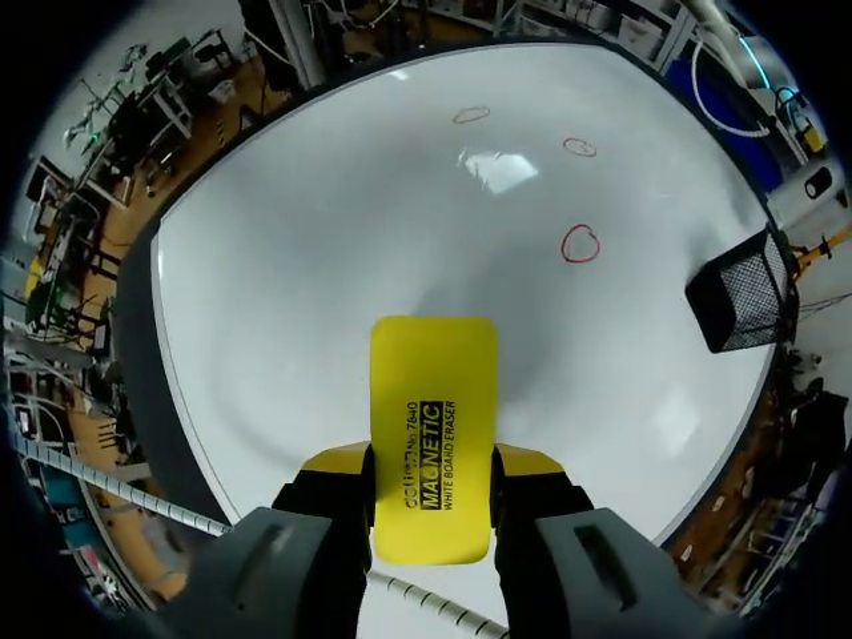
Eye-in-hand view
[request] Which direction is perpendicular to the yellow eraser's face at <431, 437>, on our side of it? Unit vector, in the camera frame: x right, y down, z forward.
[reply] (-0.01, -0.23, -0.97)
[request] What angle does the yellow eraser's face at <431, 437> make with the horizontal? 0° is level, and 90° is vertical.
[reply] 3°
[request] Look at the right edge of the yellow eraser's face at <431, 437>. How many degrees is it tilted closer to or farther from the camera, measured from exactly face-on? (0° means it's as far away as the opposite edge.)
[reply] Farther from the camera by 1°
